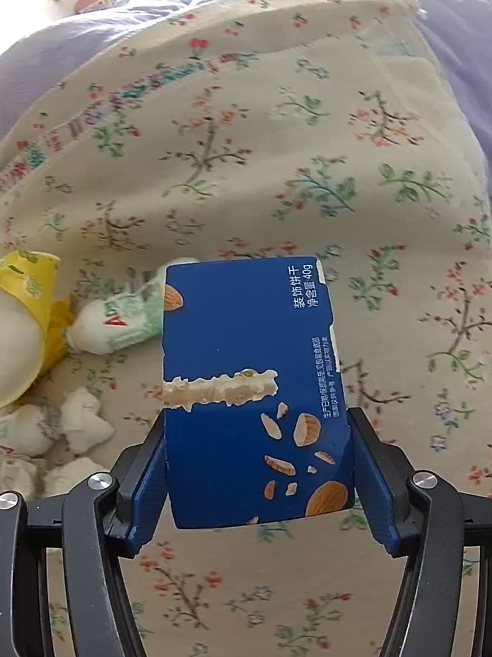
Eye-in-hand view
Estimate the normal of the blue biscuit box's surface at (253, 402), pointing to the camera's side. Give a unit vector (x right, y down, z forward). x=0.03, y=-0.32, z=-0.95
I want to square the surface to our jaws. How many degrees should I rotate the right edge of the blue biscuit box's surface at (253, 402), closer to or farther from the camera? turn it closer to the camera by 5 degrees
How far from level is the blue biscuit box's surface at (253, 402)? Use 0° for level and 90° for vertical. 19 degrees
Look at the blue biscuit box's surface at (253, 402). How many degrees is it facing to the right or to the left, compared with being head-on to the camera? right by 3 degrees
